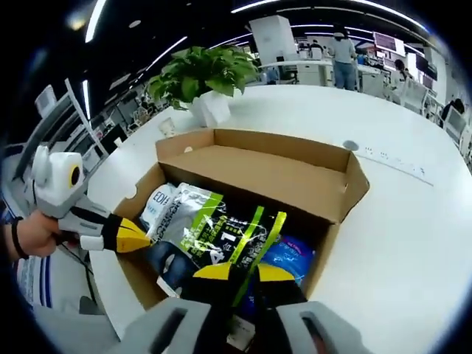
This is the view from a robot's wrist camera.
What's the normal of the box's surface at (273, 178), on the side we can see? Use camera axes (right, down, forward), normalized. (0.00, -0.93, -0.38)
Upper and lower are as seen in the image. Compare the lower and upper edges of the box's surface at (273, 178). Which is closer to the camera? Lower
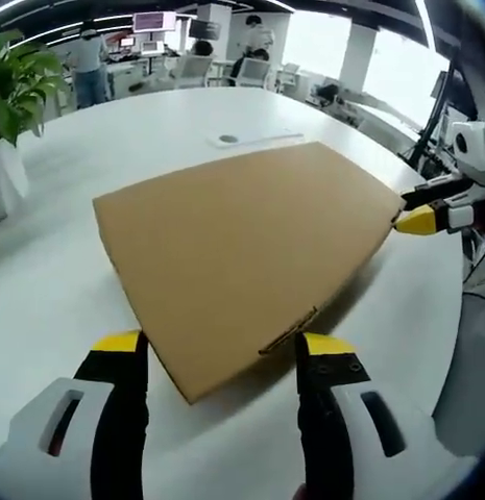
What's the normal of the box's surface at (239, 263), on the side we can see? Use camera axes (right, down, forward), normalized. (0.19, -0.59, -0.78)
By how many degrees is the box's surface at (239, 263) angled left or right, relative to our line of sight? Right by 12 deg
